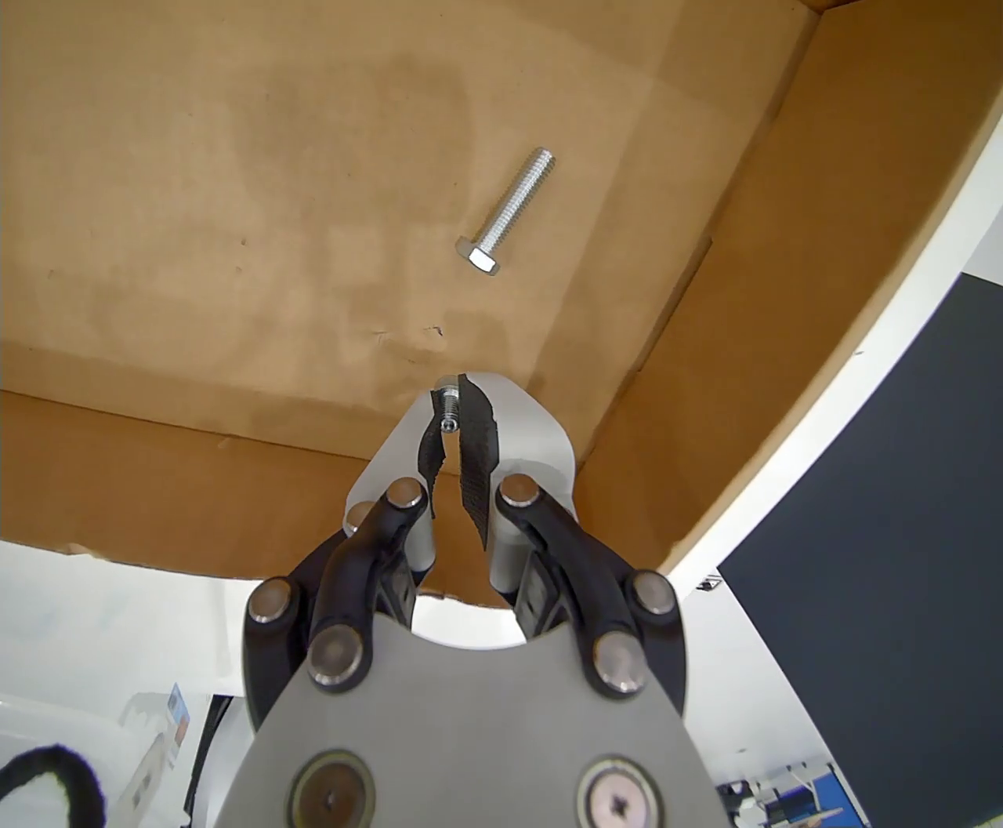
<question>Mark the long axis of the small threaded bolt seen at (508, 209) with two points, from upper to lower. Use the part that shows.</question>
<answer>(548, 150) and (471, 263)</answer>
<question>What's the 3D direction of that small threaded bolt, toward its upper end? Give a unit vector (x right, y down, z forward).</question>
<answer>(0.60, -0.75, -0.28)</answer>
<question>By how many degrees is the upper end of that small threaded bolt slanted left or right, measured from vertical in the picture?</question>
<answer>right by 34°</answer>
